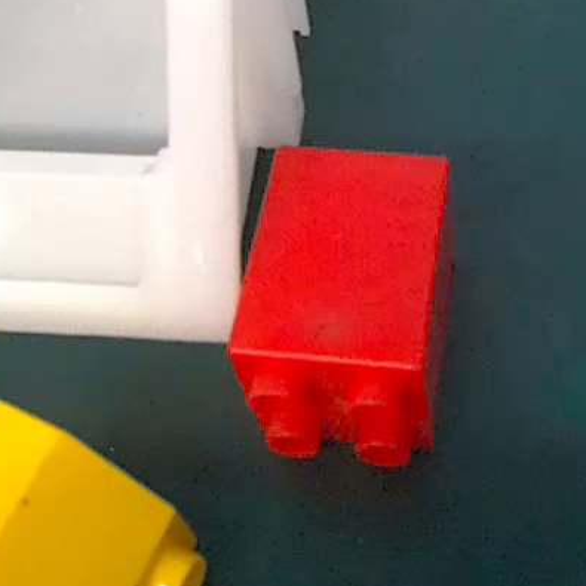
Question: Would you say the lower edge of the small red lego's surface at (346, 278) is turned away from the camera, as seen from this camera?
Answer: nope

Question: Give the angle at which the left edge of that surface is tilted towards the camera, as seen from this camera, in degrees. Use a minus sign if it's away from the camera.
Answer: -7

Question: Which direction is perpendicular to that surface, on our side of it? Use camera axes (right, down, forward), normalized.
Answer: x=-0.15, y=-0.46, z=-0.88

